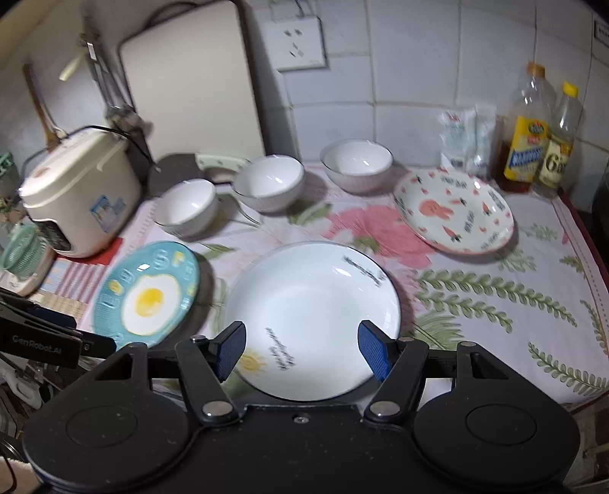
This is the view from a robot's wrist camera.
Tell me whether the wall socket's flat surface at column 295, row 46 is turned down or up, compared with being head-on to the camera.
Down.
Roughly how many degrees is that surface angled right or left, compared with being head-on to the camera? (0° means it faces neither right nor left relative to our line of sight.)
11 degrees left.
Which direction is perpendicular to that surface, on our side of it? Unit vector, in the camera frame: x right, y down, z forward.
(-0.17, 0.75, -0.64)
